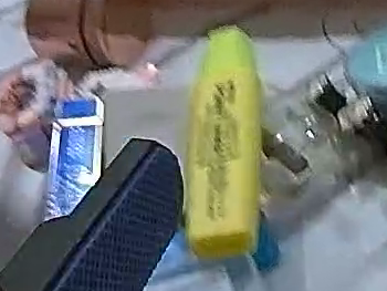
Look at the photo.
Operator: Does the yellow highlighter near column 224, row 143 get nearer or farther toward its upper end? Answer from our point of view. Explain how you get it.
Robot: Ends: upper column 233, row 27; lower column 220, row 259
Axis, lower to upper (right, down, forward): x=0.09, y=-0.71, z=0.69
Result: farther
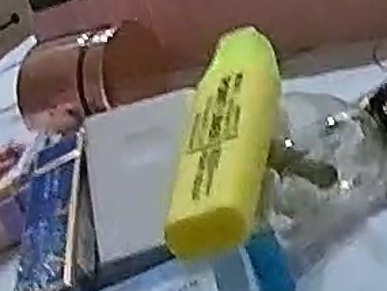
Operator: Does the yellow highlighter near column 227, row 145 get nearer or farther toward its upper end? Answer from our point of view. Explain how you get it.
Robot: Ends: upper column 260, row 30; lower column 199, row 263
Axis, lower to upper (right, down, forward): x=0.18, y=-0.53, z=0.83
Result: farther
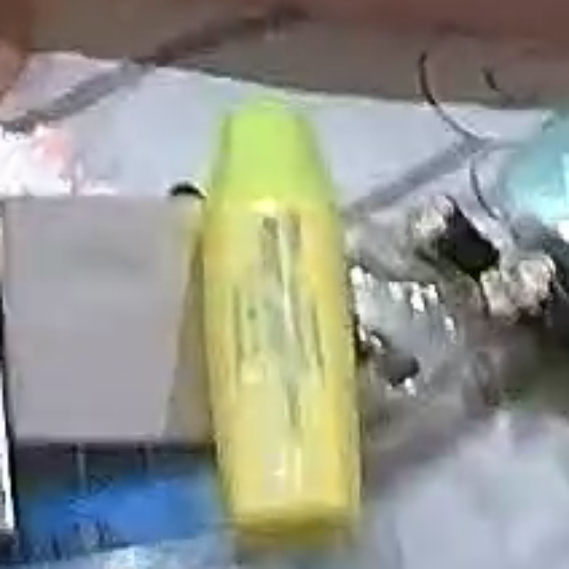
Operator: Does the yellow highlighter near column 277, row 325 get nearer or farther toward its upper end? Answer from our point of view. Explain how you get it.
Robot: Ends: upper column 262, row 95; lower column 296, row 552
Axis, lower to upper (right, down, forward): x=-0.05, y=-0.77, z=0.63
Result: farther
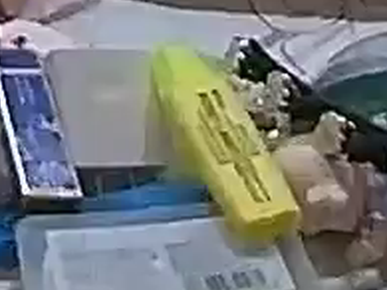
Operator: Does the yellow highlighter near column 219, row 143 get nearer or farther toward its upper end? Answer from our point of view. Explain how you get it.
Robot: Ends: upper column 168, row 44; lower column 272, row 241
Axis, lower to upper (right, down, forward): x=-0.29, y=-0.67, z=0.68
Result: farther
